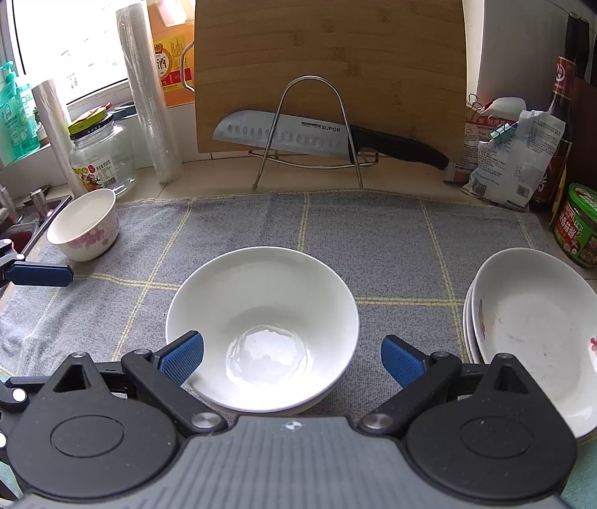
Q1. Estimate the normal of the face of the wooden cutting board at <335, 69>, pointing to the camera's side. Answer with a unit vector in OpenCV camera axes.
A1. (-0.11, 0.44, -0.89)

